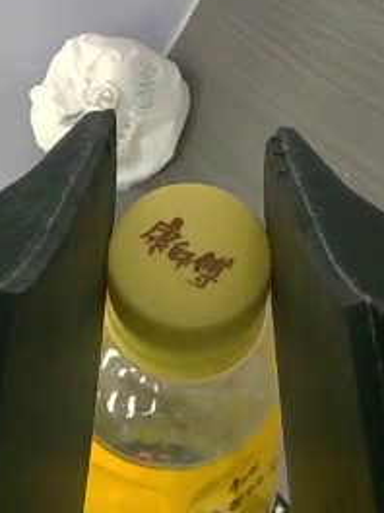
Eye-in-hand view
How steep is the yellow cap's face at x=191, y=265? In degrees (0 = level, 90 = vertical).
46°
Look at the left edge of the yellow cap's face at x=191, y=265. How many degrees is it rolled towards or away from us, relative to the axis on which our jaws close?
0°
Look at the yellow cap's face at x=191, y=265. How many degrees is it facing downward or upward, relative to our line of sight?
27° upward
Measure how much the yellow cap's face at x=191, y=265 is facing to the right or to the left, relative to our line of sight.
0°
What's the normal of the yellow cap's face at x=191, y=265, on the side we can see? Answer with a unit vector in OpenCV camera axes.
x=0.00, y=-0.46, z=-0.89
